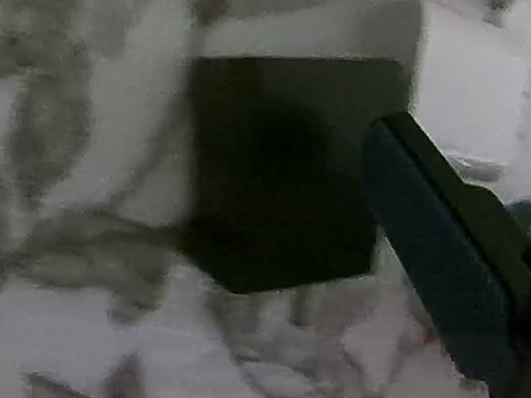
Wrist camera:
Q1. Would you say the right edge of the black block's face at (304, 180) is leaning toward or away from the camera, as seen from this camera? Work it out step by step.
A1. Normal (right, down, forward): (0.46, 0.24, -0.86)
Result: away

